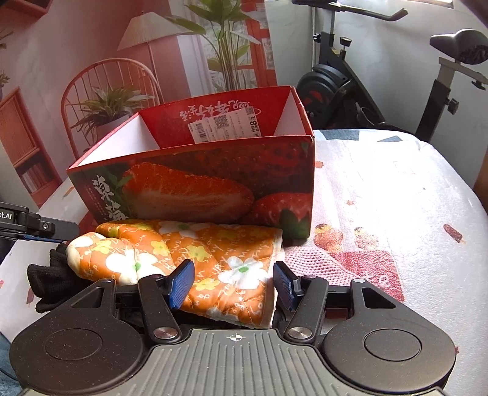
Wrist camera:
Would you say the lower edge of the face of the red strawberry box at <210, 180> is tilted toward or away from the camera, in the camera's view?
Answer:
away from the camera
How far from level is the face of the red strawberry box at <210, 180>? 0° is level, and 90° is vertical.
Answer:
89°
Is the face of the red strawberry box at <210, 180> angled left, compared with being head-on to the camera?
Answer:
yes
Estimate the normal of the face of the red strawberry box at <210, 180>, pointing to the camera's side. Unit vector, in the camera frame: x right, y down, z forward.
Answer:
x=-0.12, y=0.62, z=-0.77
